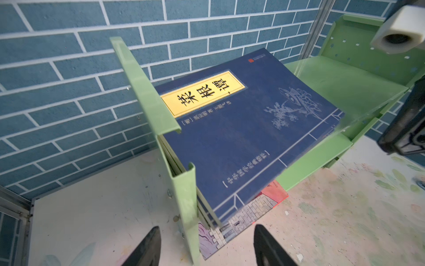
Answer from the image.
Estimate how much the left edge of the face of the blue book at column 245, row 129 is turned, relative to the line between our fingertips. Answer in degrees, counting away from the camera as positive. -6
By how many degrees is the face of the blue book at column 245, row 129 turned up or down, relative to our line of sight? 41° up
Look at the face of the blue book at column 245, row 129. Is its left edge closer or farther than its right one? closer
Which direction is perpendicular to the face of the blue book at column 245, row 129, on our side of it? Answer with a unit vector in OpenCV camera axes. (0.14, -0.61, -0.78)
